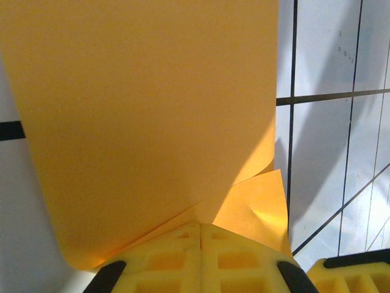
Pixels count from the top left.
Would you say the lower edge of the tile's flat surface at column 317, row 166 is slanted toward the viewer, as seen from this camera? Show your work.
Normal (right, down, forward): [0.66, 0.13, -0.74]
Result: no
